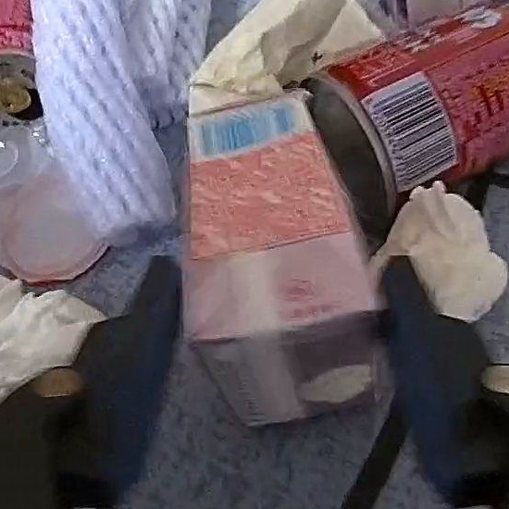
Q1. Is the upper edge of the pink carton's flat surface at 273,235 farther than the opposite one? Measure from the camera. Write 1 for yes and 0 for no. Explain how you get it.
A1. Normal (right, down, forward): x=-0.15, y=-0.62, z=-0.77
Result: 1

